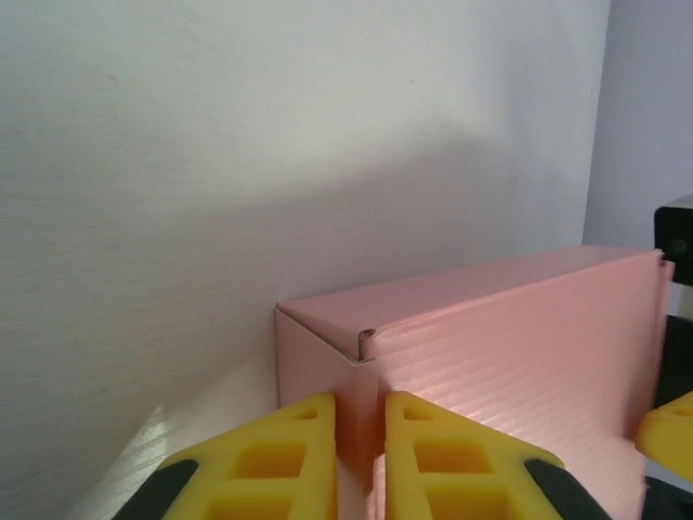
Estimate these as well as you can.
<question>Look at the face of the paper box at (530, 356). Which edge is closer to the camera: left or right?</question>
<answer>Left</answer>
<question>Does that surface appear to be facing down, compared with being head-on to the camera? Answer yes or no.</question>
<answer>Yes</answer>
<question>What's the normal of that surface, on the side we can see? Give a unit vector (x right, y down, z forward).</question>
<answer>x=0.59, y=0.13, z=-0.80</answer>
